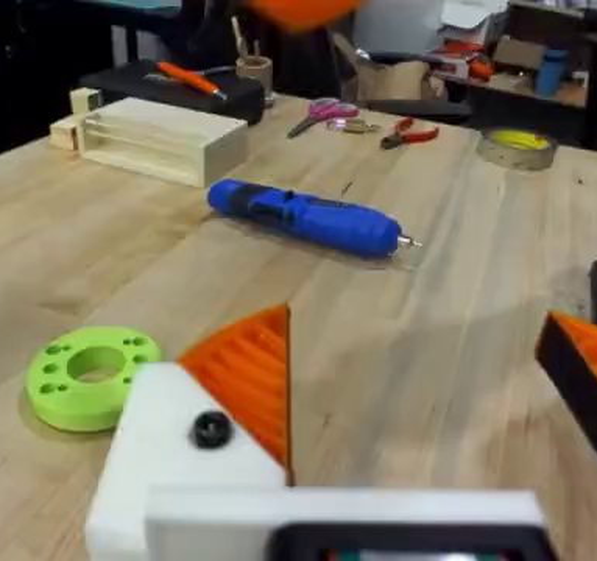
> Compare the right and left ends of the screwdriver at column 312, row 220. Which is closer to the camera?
The right end.
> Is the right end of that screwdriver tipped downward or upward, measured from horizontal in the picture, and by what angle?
15 deg downward.
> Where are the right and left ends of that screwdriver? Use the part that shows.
column 419, row 248 and column 206, row 192
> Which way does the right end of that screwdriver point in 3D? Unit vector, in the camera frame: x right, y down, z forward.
x=0.90, y=0.28, z=-0.34
